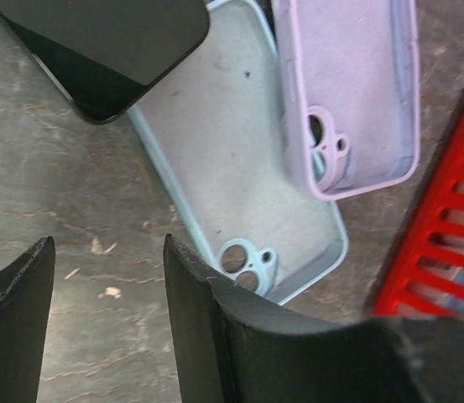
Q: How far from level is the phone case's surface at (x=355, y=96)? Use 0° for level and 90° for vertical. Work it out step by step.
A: Normal (right, down, forward): (0.48, 0.06, -0.88)
Up: (0.51, 0.16, -0.85)
Result: 6°.
